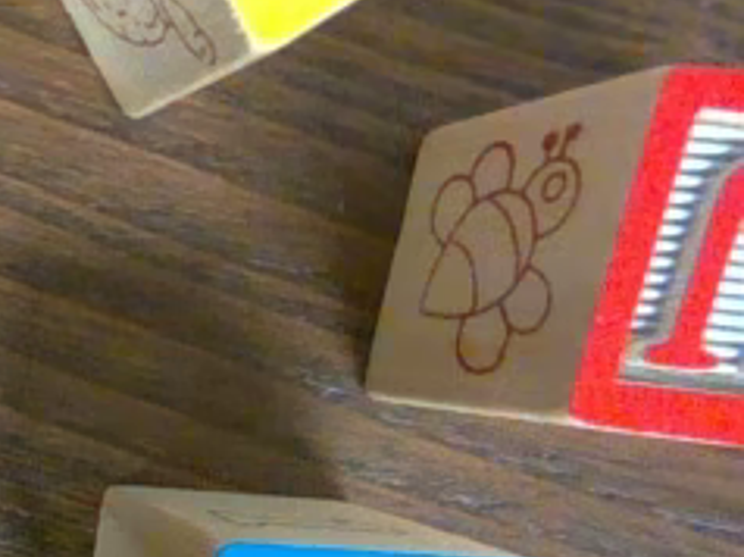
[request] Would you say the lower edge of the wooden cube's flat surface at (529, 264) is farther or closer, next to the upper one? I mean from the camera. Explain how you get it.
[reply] Normal (right, down, forward): (-0.83, -0.19, -0.52)
Result: Closer
